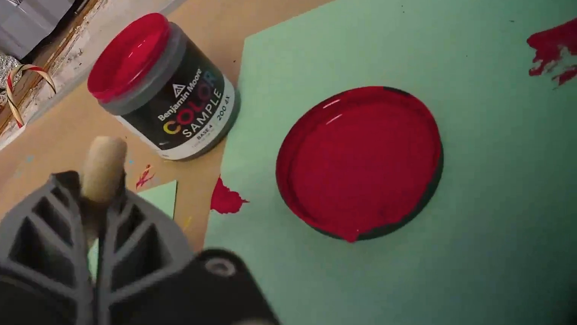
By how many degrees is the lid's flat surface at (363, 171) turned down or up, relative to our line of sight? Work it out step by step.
Normal (right, down, forward): [-0.44, -0.52, -0.73]
Result: up by 32°
